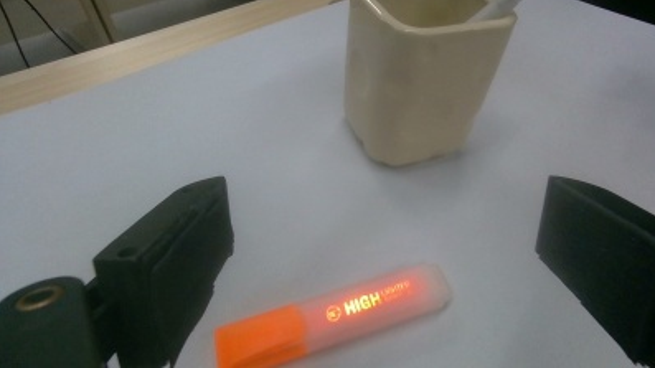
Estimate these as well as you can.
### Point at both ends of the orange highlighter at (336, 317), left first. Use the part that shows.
(216, 354) and (447, 283)

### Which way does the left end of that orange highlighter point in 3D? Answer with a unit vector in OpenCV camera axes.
(-0.96, 0.19, -0.20)

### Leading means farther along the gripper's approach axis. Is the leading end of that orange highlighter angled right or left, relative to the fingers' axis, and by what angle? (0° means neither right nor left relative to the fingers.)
72° right.

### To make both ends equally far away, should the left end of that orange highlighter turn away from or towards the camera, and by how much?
Turn it 9° away from the camera.

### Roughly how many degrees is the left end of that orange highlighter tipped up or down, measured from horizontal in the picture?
17° down.

